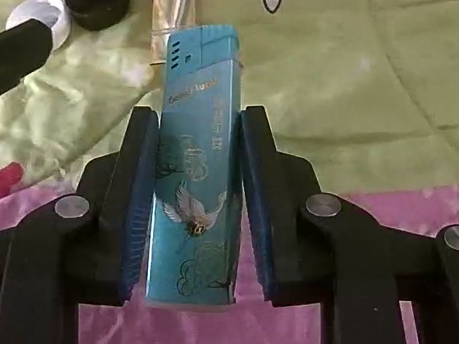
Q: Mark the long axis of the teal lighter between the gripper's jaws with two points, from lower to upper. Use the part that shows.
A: column 190, row 308 and column 204, row 23
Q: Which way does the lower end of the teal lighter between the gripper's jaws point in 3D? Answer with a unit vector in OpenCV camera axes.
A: (-0.01, 0.97, -0.25)
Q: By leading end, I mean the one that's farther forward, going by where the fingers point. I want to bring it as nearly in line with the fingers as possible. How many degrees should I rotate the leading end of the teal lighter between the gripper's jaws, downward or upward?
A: Turn it 39° down
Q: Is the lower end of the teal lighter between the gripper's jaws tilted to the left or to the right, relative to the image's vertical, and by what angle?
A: 3° left
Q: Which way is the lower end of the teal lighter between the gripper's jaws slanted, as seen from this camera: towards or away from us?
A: Towards
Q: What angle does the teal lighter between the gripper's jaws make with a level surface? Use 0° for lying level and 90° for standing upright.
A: 7°
